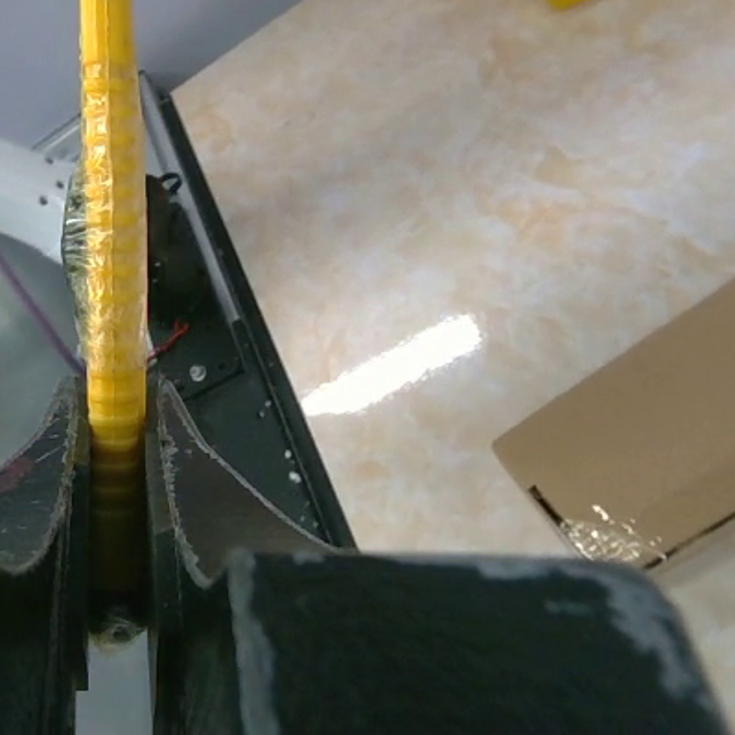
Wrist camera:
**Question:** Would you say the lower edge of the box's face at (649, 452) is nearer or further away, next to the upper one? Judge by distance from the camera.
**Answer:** nearer

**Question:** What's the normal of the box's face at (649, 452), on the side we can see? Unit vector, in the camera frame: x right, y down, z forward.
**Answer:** x=-0.29, y=-0.35, z=-0.89

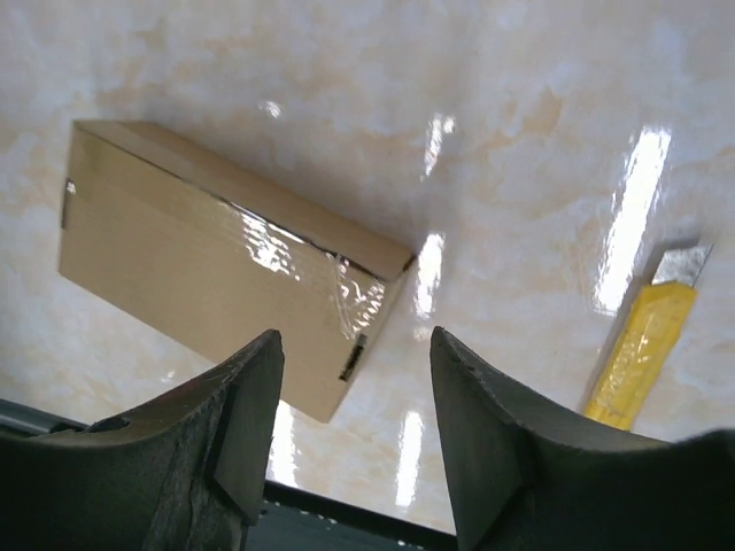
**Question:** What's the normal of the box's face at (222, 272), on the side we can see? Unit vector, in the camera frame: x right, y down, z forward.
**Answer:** x=-0.29, y=0.33, z=-0.90

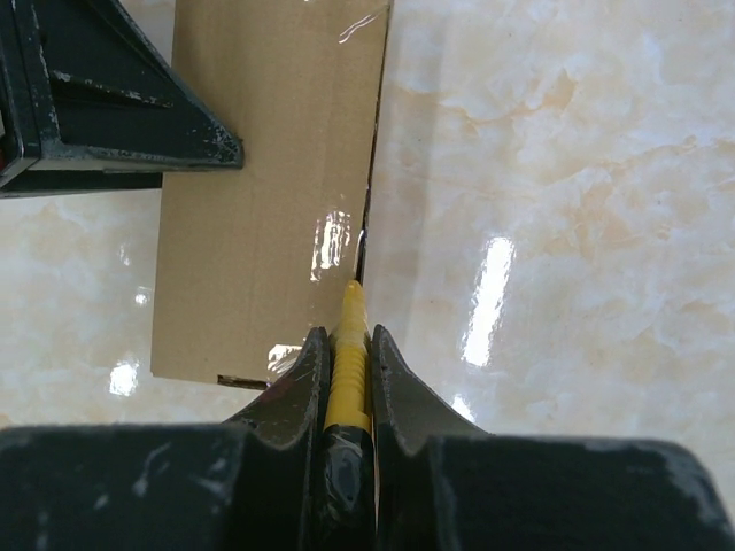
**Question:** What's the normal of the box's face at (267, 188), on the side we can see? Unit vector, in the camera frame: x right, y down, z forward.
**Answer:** x=0.02, y=0.11, z=-0.99

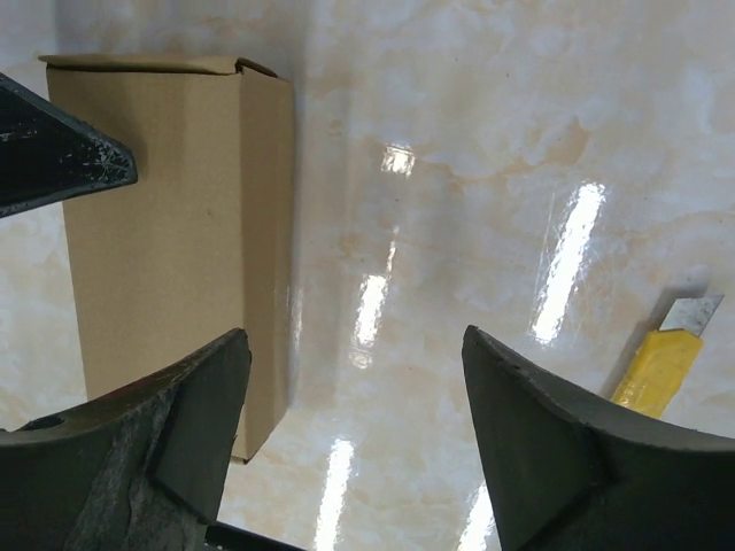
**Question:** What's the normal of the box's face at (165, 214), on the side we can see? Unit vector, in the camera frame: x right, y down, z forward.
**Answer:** x=-0.20, y=0.26, z=-0.95

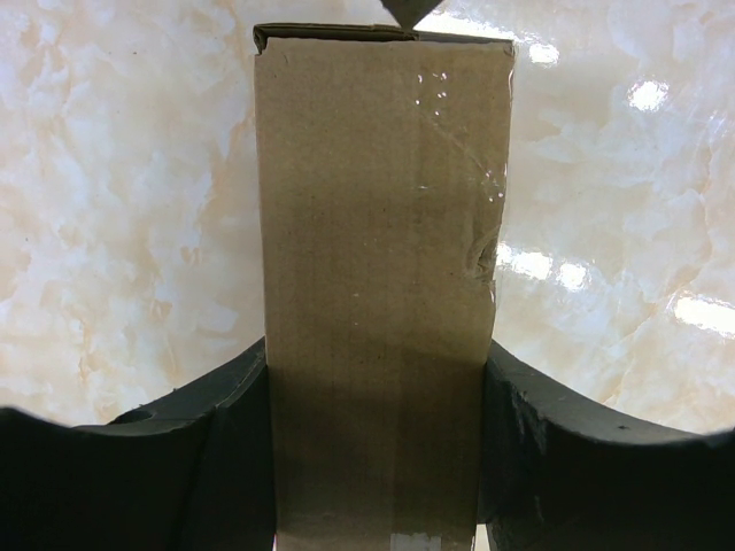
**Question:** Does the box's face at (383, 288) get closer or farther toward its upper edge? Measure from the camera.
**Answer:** closer

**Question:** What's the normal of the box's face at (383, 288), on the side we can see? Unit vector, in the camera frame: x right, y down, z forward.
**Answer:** x=-0.04, y=0.23, z=-0.97

